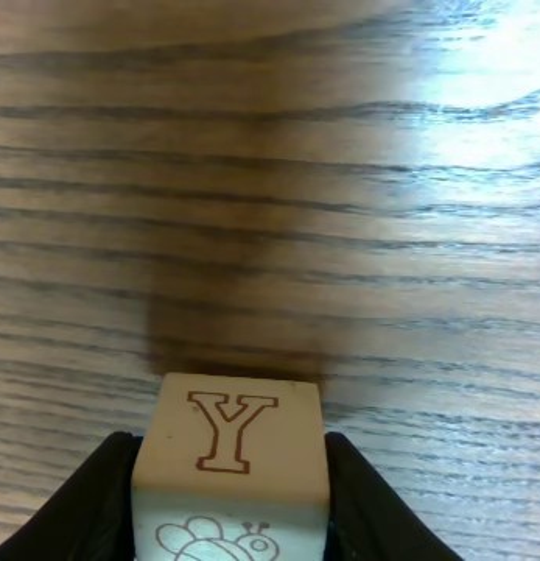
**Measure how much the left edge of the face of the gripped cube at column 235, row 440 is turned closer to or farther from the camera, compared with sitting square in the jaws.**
0°

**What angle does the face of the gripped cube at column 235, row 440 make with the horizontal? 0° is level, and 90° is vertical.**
88°

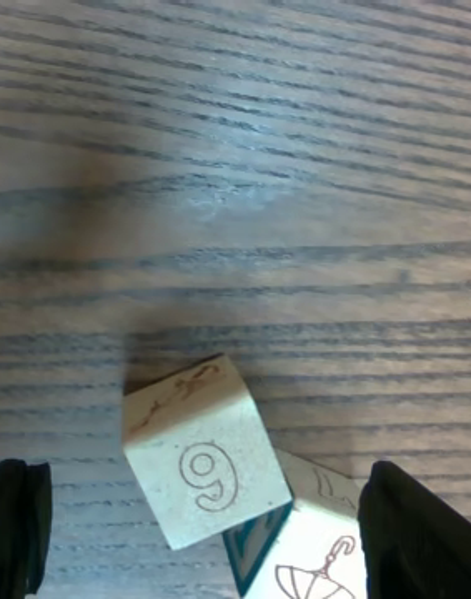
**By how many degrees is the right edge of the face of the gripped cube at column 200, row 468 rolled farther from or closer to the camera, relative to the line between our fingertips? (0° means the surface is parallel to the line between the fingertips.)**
6° farther from the camera

